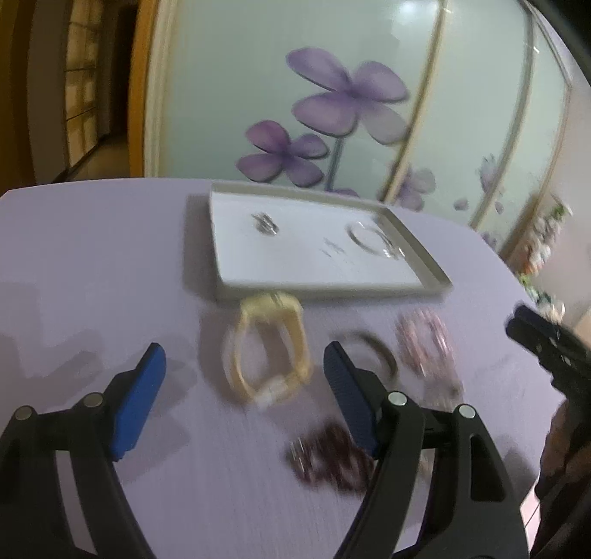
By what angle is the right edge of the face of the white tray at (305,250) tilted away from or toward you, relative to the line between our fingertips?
away by 9 degrees
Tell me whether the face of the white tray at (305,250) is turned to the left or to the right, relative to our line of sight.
right
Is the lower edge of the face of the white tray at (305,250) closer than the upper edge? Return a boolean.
true
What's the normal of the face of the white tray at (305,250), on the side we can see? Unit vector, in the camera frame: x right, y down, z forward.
(0.29, -0.70, -0.65)
